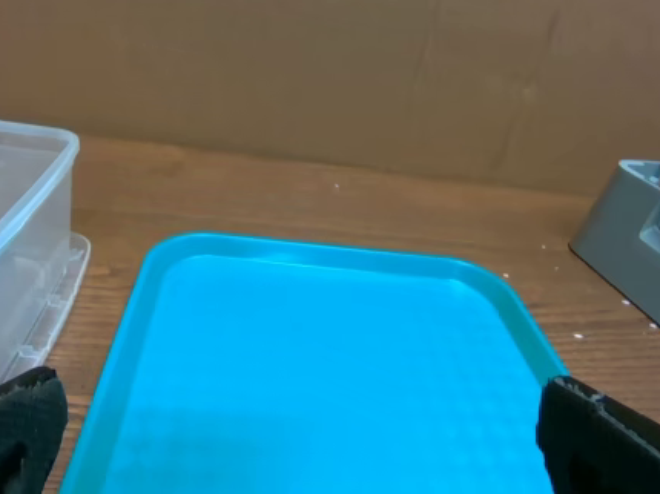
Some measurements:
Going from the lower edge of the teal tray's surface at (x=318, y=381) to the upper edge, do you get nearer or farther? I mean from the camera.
Farther.
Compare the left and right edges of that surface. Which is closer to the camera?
Left.
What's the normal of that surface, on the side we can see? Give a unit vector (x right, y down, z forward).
x=0.19, y=-0.83, z=-0.53
